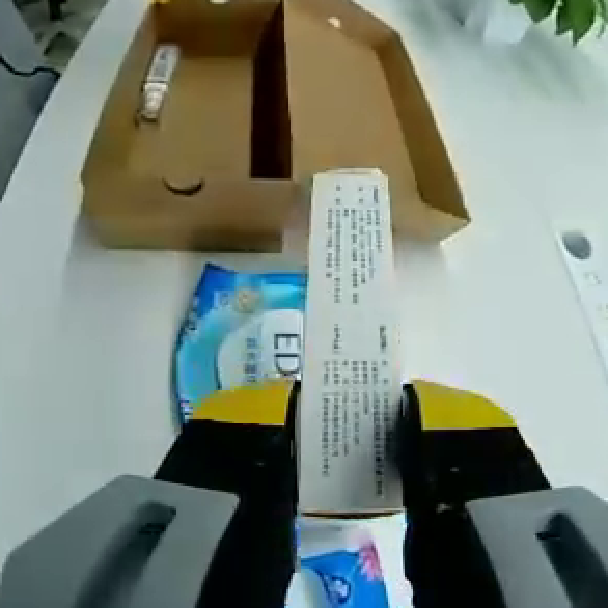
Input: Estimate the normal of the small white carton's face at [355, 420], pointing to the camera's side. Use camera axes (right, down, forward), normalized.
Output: [0.00, -0.46, -0.89]
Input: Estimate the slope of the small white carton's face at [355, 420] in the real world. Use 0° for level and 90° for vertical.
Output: 7°
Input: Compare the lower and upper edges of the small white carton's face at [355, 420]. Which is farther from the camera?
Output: upper
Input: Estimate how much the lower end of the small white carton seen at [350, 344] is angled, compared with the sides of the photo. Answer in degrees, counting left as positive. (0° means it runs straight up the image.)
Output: 1
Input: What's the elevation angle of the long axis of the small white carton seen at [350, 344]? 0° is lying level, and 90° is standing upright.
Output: 0°
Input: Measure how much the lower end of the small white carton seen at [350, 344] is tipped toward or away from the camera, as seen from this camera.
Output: toward by 24°
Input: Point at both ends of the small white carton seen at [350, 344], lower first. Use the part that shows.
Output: [348, 515] and [352, 171]
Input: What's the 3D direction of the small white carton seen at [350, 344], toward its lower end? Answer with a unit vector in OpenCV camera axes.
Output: [-0.07, 0.90, -0.43]
